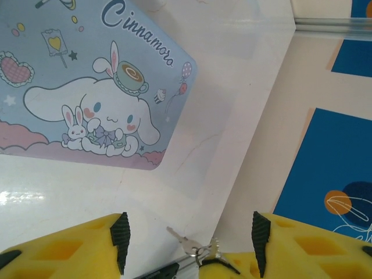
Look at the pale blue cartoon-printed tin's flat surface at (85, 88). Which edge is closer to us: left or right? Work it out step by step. Normal (right, down, forward): (0.76, 0.33, -0.56)
Result: the left edge
